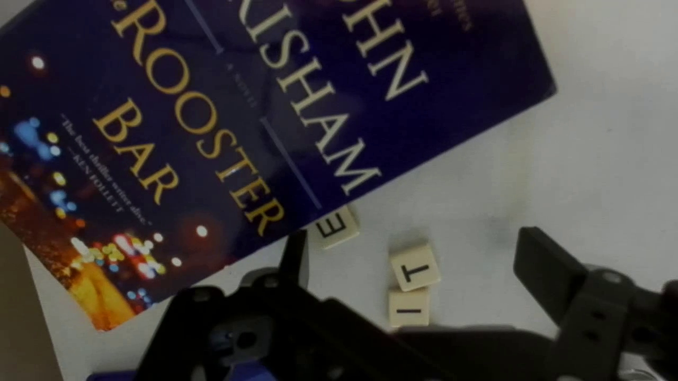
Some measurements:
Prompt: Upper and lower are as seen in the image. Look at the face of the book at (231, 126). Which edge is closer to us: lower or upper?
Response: Upper.

